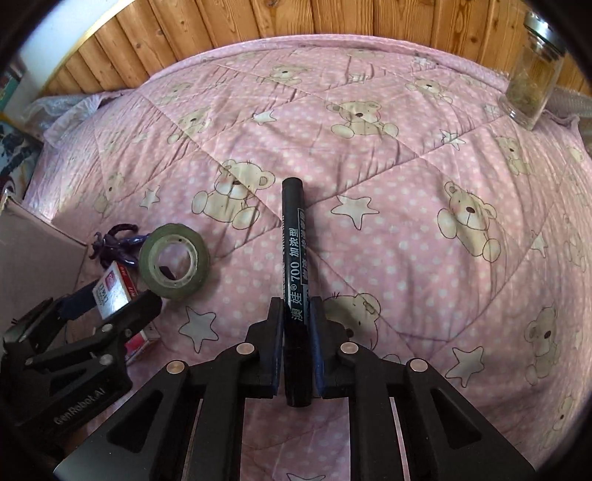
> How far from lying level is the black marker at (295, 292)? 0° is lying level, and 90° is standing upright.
2 degrees
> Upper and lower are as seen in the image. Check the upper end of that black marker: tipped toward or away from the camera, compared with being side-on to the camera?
away
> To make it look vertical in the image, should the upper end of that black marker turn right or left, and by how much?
turn it 2 degrees right
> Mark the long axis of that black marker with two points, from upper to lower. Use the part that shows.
(291, 177) and (298, 406)
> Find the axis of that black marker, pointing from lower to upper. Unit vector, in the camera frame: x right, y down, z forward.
[-0.03, -0.90, 0.43]
